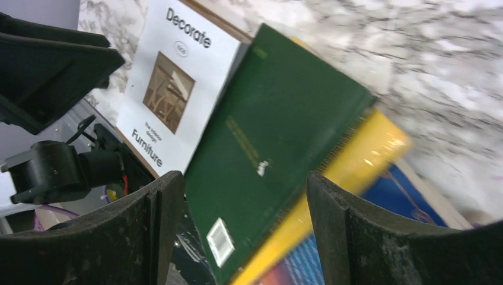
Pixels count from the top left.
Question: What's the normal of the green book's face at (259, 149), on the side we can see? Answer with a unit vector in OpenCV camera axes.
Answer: (-0.74, -0.14, -0.66)

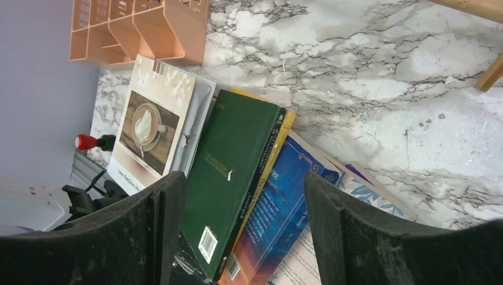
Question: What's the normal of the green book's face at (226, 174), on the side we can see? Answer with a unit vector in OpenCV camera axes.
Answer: (-0.77, -0.24, -0.59)

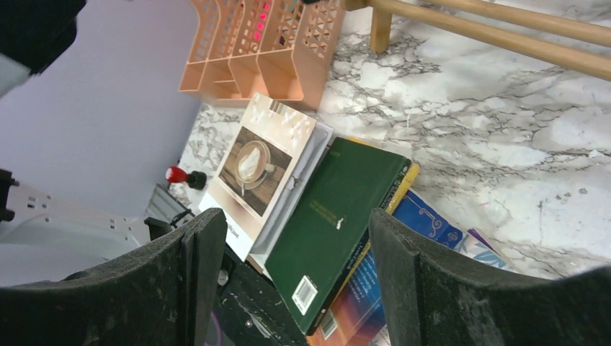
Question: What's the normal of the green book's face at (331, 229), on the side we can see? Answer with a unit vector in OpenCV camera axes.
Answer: (-0.77, -0.43, -0.47)

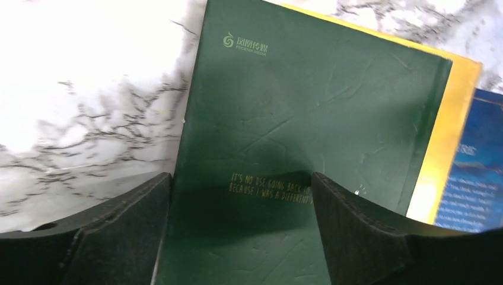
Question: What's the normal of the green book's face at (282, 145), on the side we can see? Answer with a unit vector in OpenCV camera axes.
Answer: (0.17, 0.12, -0.98)

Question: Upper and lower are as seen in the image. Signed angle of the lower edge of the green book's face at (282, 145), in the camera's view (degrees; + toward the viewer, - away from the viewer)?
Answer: -8

